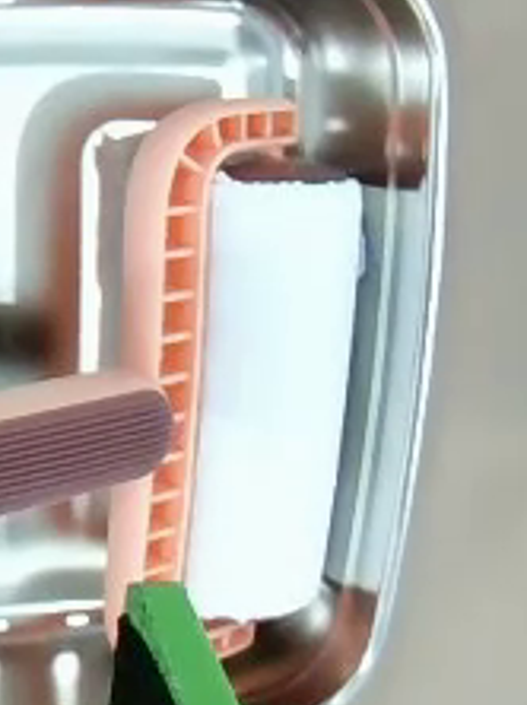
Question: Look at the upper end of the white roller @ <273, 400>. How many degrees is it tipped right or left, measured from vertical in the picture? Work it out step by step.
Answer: Ends: upper <284, 177>; lower <250, 623>
Result: 4° right

